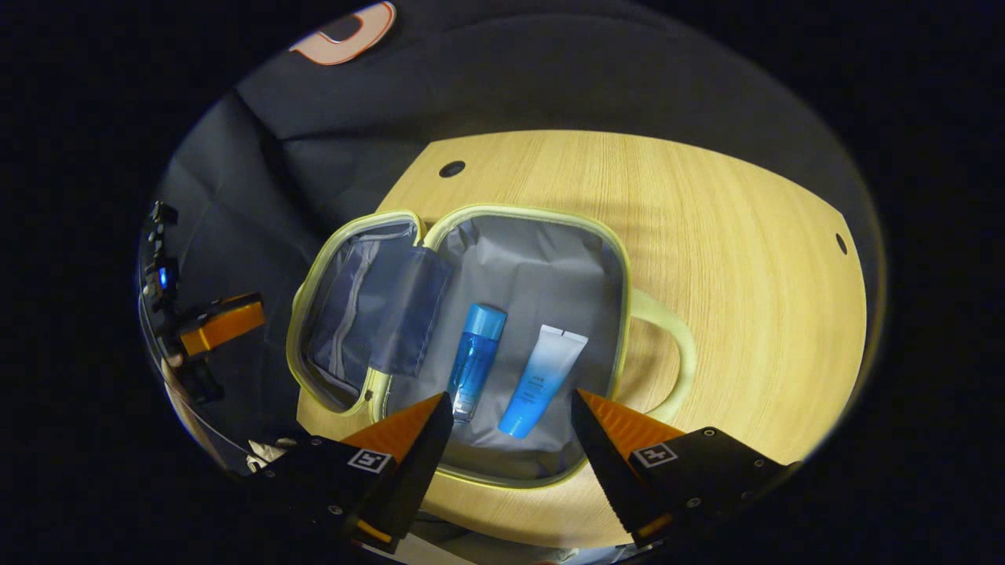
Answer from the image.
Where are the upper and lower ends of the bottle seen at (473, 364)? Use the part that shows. (492, 307) and (455, 421)
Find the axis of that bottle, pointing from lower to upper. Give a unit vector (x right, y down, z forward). [0.27, -0.93, 0.26]
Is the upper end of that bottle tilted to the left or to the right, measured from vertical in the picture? Right.
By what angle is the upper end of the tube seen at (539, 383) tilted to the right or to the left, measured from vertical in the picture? Right by 27°.
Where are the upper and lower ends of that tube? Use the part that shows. (565, 330) and (510, 435)
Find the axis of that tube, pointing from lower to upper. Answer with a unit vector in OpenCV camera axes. [0.42, -0.85, 0.33]
